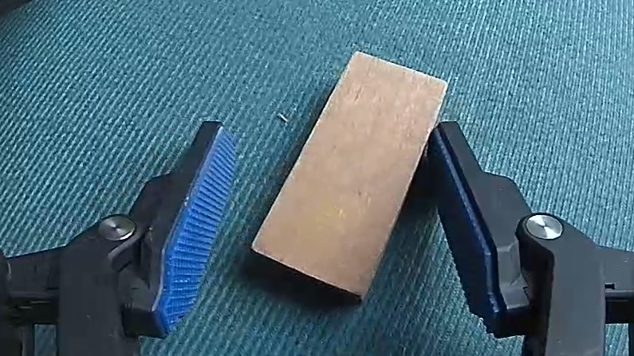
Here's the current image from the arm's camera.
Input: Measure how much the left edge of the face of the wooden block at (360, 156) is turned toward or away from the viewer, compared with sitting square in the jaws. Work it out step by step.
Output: Normal (right, down, forward): (-0.06, -0.31, -0.95)
Line between the fingertips: (1.00, 0.01, -0.03)
Result: 2° away.
